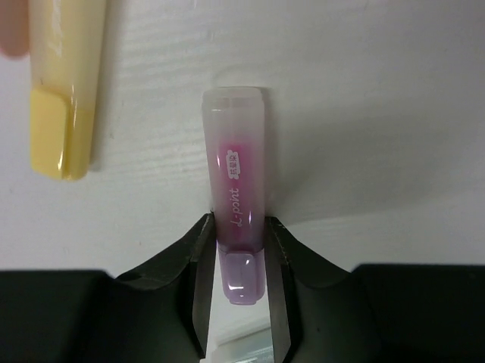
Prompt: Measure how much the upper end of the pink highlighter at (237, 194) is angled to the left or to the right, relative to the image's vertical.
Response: 4° to the left

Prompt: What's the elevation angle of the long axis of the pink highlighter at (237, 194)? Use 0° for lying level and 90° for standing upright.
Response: 6°

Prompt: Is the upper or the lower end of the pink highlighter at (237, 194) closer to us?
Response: the upper end

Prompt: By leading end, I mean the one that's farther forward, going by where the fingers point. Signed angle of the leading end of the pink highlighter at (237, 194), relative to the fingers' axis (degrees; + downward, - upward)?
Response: -69

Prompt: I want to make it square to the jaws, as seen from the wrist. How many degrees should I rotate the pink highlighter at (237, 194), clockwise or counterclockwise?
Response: turn it 2° clockwise

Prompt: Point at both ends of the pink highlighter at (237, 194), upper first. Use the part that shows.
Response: (230, 87) and (245, 304)

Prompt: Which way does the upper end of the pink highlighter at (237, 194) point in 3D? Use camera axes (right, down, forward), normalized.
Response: (-0.05, -0.88, -0.47)

